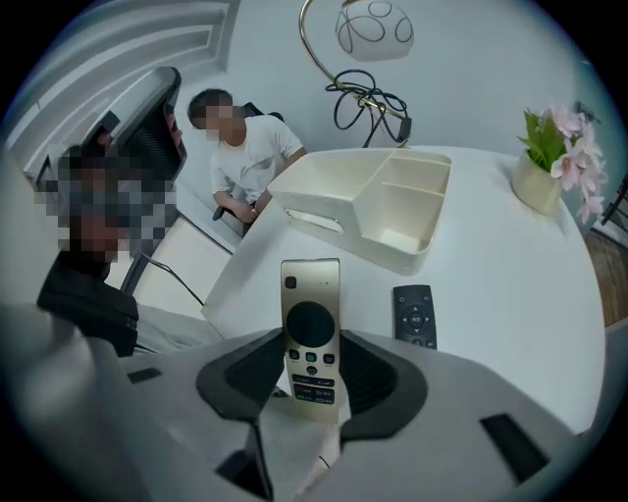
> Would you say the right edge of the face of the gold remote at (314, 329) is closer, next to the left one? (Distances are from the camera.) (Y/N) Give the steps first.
Normal (right, down, forward): [-0.22, -0.09, -0.97]
Result: Y
